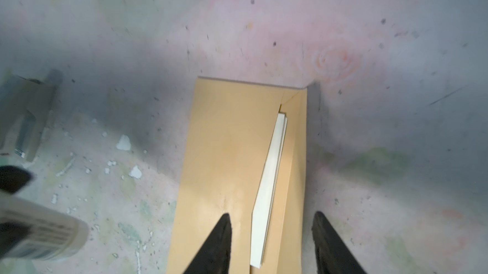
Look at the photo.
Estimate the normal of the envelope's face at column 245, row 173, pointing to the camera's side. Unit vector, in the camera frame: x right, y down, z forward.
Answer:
(-0.36, 0.02, -0.93)
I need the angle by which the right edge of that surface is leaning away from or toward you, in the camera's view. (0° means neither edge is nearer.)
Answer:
21° toward.
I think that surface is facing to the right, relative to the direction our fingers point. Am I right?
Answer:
Nope.
